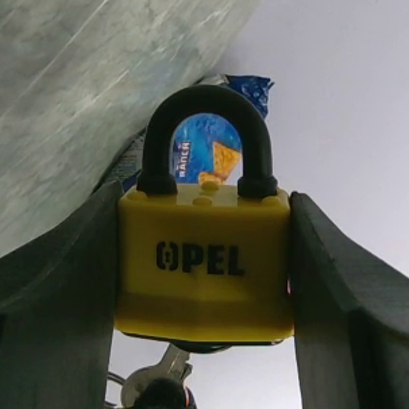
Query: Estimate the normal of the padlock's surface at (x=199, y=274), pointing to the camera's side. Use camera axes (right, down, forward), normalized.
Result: (-0.07, 0.19, -0.98)
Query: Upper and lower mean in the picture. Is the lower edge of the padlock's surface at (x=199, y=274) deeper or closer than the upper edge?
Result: Deeper
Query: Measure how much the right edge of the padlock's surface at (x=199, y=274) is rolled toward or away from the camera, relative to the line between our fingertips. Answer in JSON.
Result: {"direction": "toward", "degrees": 1}
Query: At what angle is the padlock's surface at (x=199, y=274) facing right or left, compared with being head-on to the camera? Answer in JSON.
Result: {"direction": "left", "degrees": 5}
